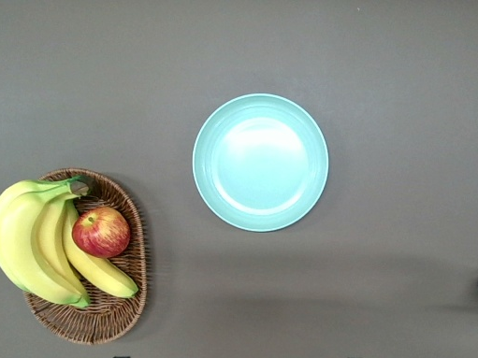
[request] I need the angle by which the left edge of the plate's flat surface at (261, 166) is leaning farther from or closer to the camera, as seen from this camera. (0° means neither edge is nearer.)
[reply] Farther from the camera by 4°
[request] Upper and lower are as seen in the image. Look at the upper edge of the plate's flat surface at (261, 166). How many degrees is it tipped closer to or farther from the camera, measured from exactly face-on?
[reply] Farther from the camera by 2°
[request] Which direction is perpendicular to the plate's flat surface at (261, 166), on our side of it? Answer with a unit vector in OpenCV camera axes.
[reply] x=-0.12, y=0.00, z=-0.99
